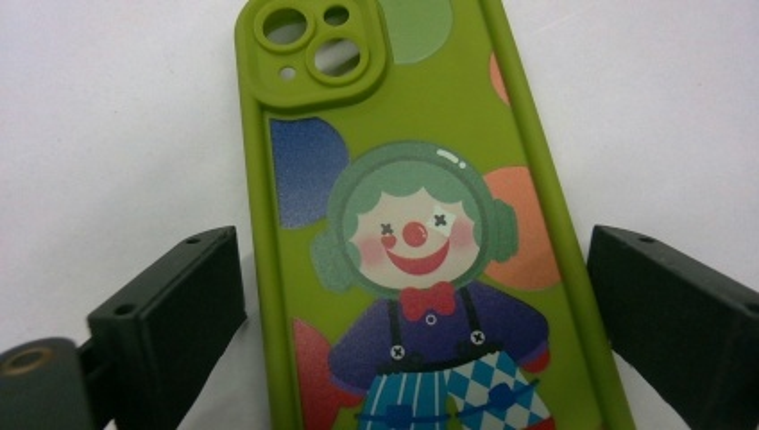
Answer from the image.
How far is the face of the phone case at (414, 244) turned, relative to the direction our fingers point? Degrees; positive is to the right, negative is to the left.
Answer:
-2
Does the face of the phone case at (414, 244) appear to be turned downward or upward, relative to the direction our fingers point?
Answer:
Up.
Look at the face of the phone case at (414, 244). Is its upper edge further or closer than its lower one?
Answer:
Further.
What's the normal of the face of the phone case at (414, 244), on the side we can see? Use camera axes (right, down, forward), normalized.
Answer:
x=-0.03, y=-0.23, z=-0.97
